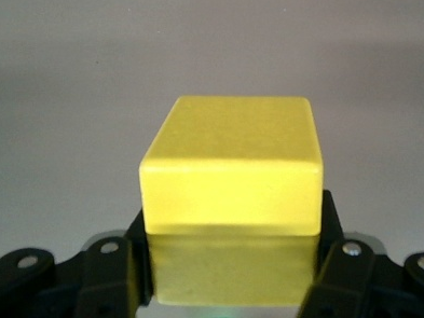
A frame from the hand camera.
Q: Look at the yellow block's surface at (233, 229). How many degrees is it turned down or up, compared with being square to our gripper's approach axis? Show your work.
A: Normal (right, down, forward): [-0.14, 0.47, -0.87]
Fingers: [0.13, -0.34, 0.93]
Result: 8° down
